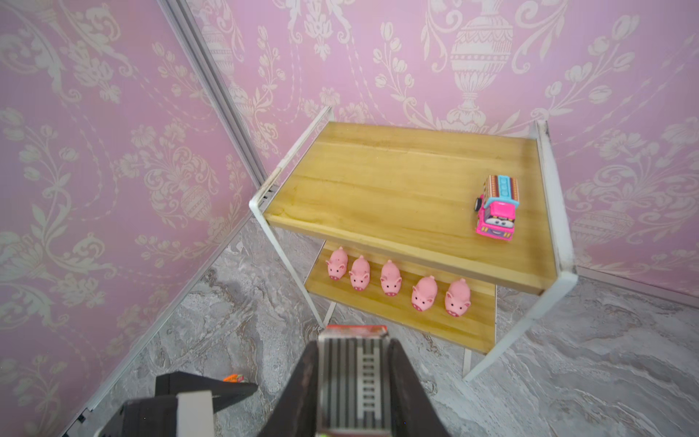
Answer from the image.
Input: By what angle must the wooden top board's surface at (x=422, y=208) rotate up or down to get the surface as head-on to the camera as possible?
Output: turn it 43° down
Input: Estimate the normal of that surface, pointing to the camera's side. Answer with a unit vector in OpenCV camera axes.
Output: x=-0.13, y=-0.64, z=-0.75
